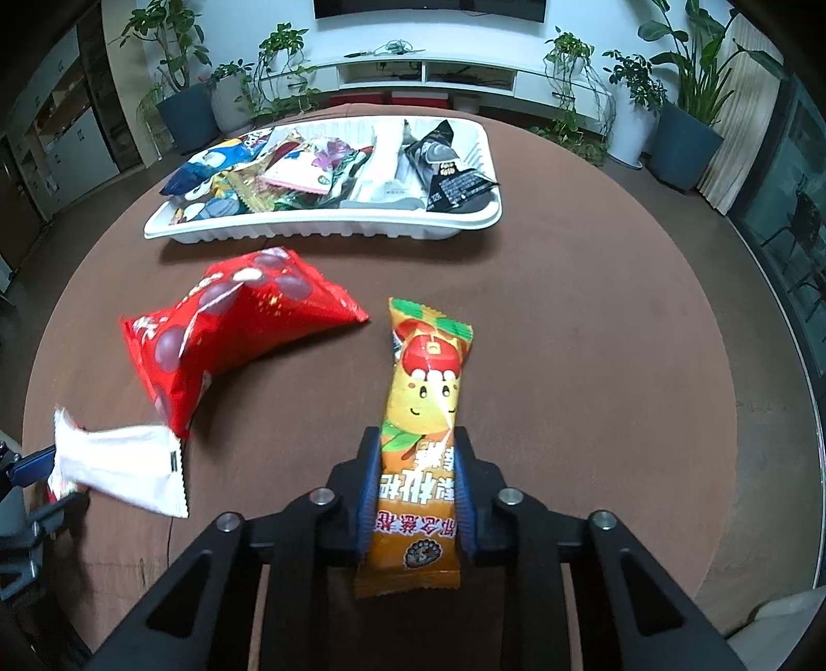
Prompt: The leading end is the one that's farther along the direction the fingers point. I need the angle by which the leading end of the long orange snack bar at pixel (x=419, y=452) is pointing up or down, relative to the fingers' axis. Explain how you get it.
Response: Ends: upper (x=429, y=301); lower (x=408, y=602)
Axis, lower to upper (right, down, forward): [0.07, -0.90, 0.44]
Fingers: [0.00, -0.19, 0.98]
Result: up by 53°

